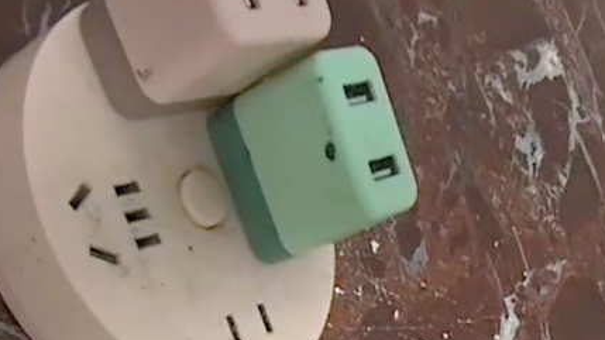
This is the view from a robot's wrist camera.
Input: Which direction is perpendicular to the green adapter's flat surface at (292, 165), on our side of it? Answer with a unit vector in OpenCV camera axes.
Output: [-0.61, 0.22, -0.76]
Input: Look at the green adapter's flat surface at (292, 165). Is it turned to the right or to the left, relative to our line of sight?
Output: left
